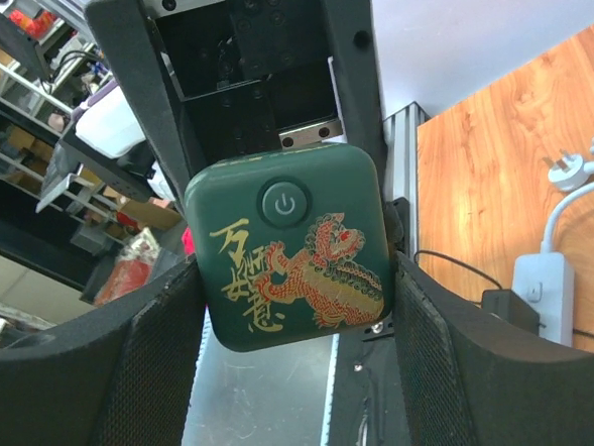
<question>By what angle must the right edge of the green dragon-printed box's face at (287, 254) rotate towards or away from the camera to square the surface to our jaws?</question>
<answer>turn it 4° towards the camera</answer>
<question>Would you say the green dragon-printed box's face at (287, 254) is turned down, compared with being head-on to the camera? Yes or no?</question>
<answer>yes</answer>
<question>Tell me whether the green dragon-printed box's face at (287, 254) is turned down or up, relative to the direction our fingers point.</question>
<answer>up</answer>
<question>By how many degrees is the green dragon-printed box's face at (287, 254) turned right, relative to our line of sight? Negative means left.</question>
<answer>0</answer>
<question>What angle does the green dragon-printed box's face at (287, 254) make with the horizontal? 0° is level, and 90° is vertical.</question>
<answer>70°</answer>
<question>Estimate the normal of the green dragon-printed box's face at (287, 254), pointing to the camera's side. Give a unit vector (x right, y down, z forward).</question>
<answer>(0.02, 0.18, -0.98)</answer>
